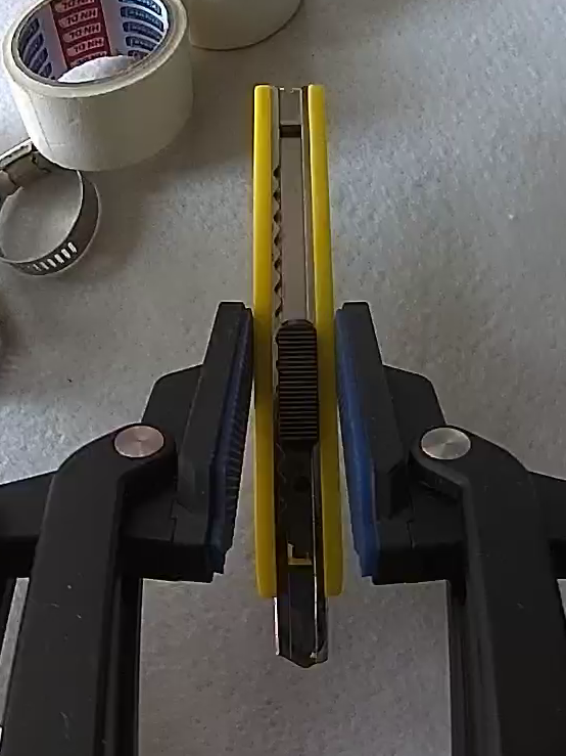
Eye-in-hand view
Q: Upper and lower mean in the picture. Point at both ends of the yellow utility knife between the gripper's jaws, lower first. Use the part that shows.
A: (297, 666) and (291, 83)
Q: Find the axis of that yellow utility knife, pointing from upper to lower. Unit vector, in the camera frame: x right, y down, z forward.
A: [0.00, 0.99, -0.14]
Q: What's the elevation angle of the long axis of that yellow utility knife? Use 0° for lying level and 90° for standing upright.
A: 1 degree
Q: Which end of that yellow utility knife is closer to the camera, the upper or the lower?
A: lower
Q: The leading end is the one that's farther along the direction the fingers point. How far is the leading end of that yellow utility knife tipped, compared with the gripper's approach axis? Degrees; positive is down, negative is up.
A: -47
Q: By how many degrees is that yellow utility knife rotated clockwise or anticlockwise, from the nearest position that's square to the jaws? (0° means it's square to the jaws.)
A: 1 degree anticlockwise
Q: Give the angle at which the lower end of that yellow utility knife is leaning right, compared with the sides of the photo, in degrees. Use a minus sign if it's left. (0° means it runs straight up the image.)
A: 1
